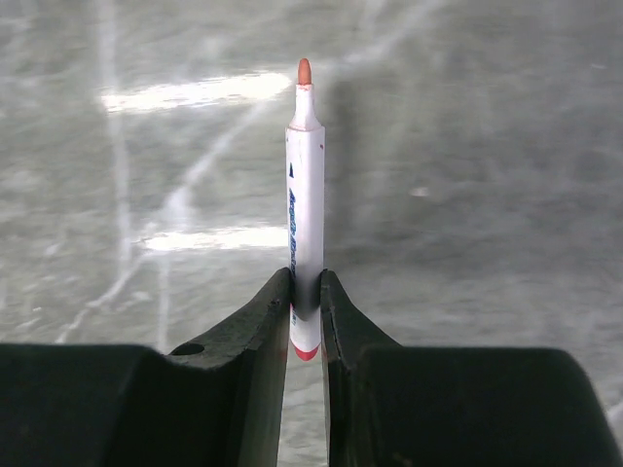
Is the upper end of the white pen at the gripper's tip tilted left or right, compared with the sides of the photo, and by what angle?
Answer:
0 deg
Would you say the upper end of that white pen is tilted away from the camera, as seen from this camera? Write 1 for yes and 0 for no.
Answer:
0
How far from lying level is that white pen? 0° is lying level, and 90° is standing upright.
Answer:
1 deg
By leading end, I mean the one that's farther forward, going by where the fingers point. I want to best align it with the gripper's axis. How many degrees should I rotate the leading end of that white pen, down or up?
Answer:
Turn it down by 61 deg
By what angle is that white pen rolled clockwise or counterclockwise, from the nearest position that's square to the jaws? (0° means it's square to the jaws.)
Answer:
Clockwise by 1 deg
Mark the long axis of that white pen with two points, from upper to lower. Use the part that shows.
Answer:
(305,58) and (307,360)
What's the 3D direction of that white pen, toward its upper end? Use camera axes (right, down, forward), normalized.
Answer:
[0.00, -0.93, -0.37]
